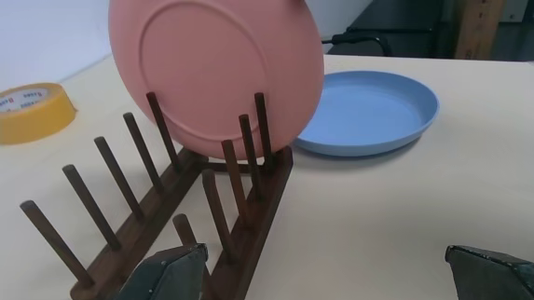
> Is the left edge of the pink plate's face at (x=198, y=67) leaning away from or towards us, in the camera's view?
away
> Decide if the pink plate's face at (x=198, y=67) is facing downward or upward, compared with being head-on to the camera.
down
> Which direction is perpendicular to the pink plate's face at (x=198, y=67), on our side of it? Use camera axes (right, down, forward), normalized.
[-0.22, 0.50, -0.83]
